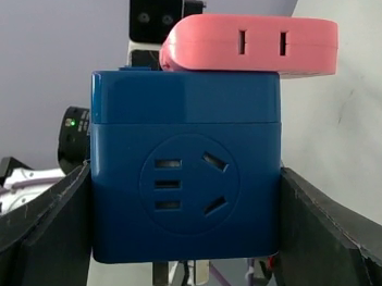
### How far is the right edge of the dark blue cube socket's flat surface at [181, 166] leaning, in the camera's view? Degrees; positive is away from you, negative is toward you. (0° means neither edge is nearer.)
5

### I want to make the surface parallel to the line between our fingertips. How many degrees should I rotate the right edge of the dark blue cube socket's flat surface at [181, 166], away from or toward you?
Turn it toward me by 6 degrees.

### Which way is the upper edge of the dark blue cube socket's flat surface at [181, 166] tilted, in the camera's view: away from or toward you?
Toward.

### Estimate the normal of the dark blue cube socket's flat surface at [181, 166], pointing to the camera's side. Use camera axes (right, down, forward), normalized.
(0.10, 0.14, -0.99)

